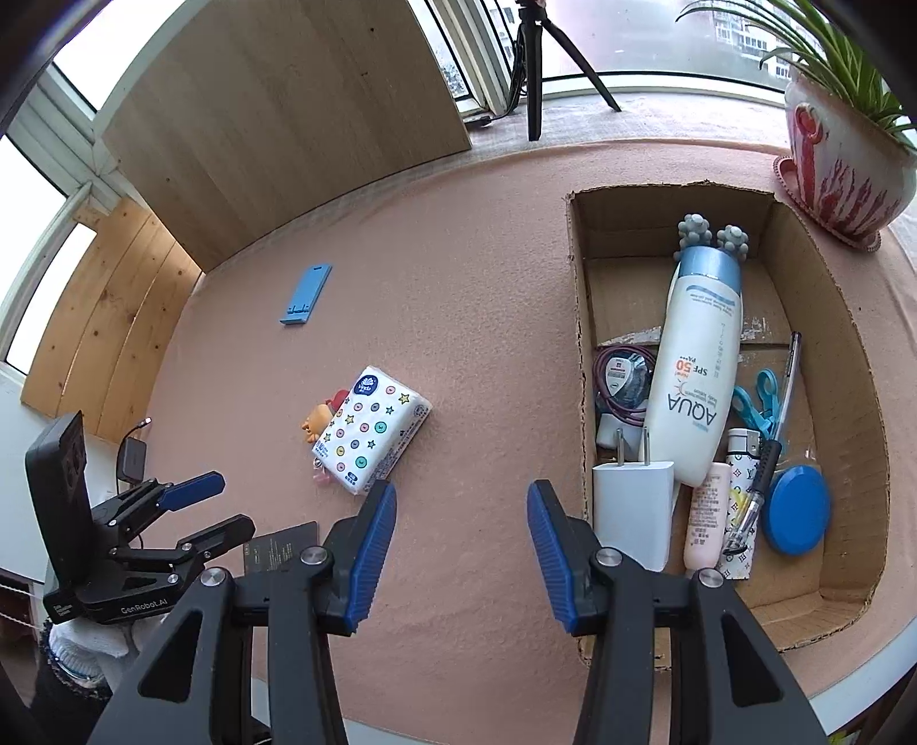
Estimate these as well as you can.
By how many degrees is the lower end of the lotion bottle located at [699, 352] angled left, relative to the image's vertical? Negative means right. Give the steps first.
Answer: Ends: lower [670, 480]; upper [706, 222]
Result: 8
